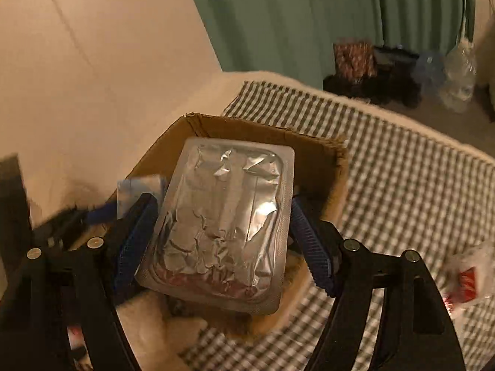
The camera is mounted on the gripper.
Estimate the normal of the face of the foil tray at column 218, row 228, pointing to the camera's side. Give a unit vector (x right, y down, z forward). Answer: [0.01, -0.40, -0.92]
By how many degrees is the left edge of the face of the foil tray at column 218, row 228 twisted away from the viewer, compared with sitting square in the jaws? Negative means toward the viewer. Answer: 5
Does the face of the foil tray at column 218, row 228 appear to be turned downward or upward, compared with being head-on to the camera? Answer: Up.
